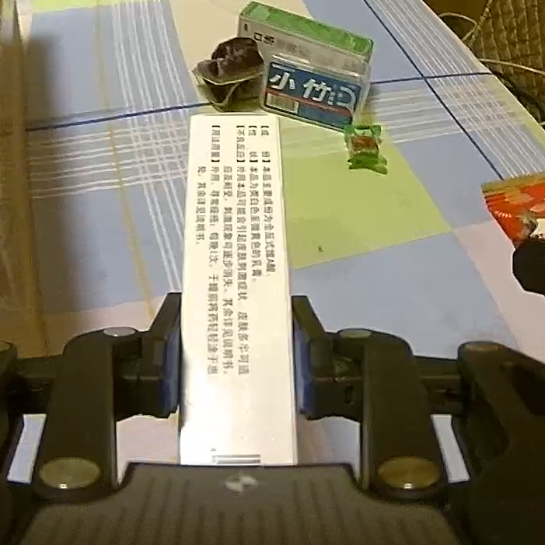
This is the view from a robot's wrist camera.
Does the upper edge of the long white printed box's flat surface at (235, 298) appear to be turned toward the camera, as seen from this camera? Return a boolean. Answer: false
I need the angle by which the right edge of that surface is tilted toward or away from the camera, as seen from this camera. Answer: 0°
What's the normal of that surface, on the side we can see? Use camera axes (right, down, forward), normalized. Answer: x=0.06, y=-0.43, z=-0.90
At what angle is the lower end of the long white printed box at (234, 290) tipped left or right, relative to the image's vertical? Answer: right by 1°
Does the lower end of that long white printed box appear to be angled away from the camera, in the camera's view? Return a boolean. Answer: false
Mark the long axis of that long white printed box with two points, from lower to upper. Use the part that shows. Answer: (238, 465) and (230, 114)
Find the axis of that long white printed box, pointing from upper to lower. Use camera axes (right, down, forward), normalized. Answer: x=0.05, y=0.90, z=-0.43
